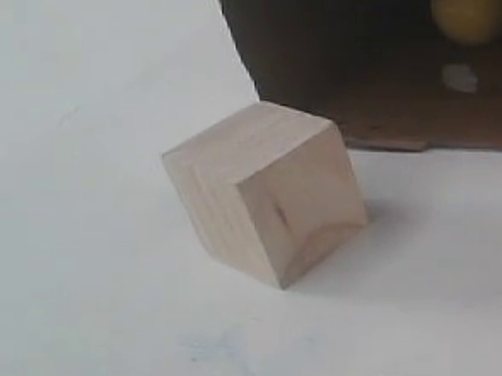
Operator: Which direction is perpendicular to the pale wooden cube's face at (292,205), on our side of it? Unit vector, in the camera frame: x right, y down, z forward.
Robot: [0.57, 0.23, -0.79]
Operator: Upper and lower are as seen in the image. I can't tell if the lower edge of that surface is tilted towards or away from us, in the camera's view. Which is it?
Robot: Away.
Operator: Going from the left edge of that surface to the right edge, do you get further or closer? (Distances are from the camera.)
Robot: Further.
